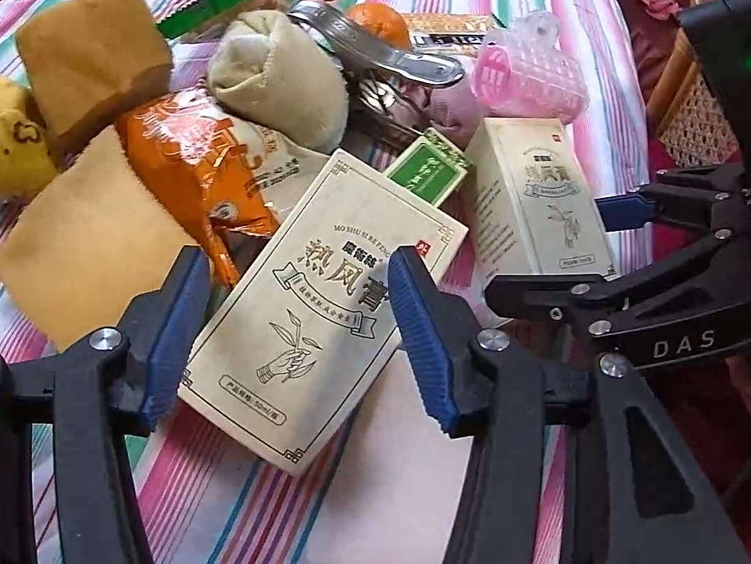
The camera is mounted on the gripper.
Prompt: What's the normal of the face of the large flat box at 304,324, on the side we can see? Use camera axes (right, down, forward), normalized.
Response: x=0.18, y=-0.17, z=-0.97

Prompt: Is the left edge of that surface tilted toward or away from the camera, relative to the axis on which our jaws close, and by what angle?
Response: 0°

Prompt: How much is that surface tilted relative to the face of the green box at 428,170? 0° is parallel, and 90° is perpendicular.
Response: 8°

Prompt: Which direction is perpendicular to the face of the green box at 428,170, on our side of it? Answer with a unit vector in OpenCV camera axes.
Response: x=0.22, y=-0.30, z=-0.93

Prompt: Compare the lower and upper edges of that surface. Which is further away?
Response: Upper

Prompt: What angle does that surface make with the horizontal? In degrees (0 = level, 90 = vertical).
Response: 3°

